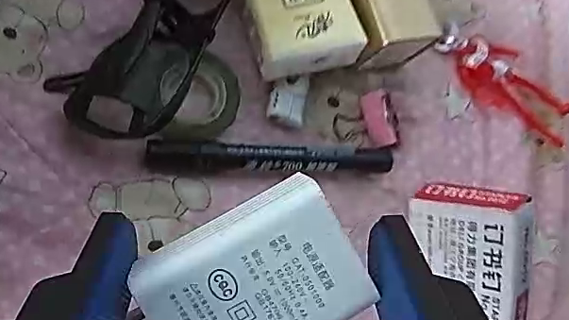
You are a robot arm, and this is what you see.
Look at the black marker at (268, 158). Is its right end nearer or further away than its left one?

Further away

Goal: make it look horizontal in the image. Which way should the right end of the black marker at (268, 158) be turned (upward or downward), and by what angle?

Turn it up by 1 degree

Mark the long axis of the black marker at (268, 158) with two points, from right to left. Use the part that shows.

(393, 159) and (144, 154)

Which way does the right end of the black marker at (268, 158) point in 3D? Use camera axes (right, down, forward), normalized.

[0.92, 0.02, 0.38]

